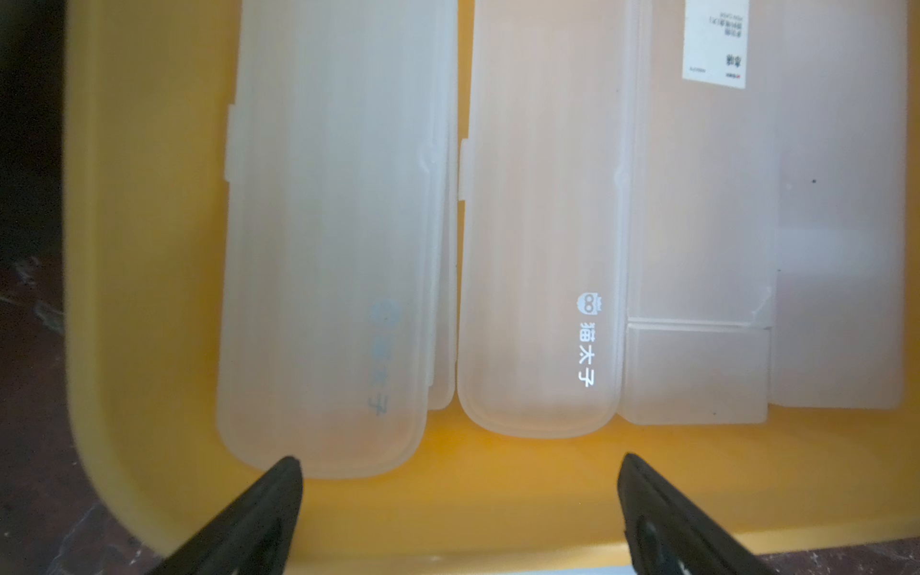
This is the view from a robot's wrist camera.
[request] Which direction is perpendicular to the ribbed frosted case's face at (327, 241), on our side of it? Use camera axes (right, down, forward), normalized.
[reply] [0.05, 0.00, -1.00]
